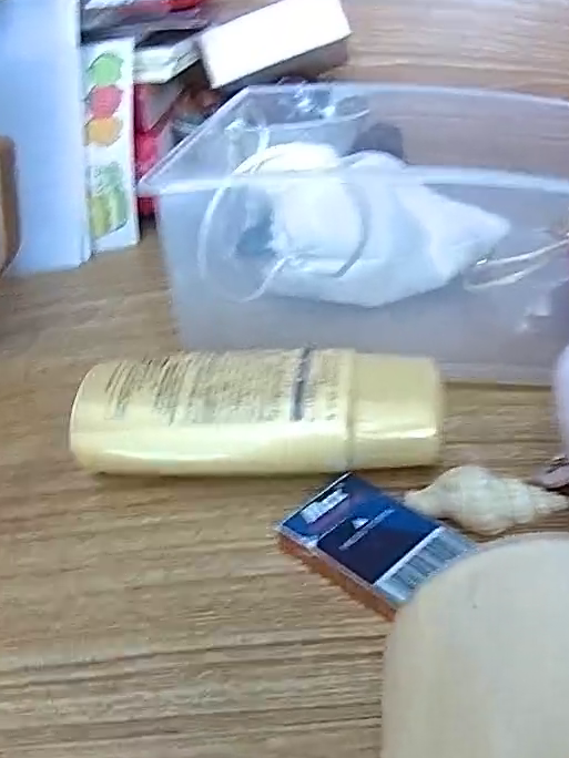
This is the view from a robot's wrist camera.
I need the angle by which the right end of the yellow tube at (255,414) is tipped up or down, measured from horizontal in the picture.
Up by 2°.
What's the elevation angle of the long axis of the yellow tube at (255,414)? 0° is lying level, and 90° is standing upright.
0°.
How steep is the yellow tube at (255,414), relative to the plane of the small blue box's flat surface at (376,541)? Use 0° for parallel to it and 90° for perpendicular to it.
1°.
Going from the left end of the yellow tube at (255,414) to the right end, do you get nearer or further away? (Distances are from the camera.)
Nearer.
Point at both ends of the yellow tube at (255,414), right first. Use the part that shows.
(445,412) and (68,428)
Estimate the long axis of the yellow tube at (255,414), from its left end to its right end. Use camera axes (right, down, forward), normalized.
x=0.99, y=-0.01, z=-0.10
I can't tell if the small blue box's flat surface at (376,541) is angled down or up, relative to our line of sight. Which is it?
Up.
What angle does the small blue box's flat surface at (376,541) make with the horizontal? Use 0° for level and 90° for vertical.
1°.
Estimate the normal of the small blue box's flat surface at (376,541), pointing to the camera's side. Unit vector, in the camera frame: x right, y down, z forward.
x=-0.05, y=-0.83, z=-0.55
